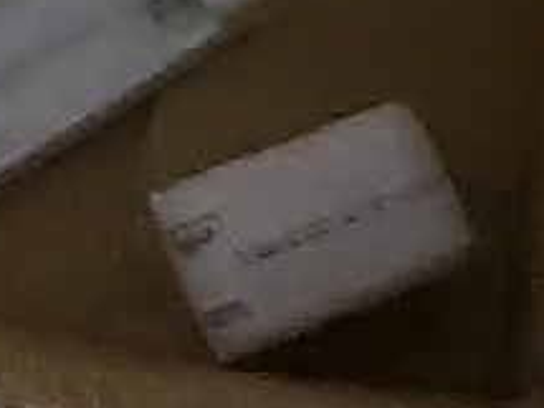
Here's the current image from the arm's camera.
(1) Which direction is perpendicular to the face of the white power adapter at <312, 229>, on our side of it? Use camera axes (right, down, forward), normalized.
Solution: (-0.01, -0.10, -0.99)
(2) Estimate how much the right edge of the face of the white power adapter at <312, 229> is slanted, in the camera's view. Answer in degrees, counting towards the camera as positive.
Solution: -1
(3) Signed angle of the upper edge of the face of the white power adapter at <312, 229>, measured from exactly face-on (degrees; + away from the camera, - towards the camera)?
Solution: 5
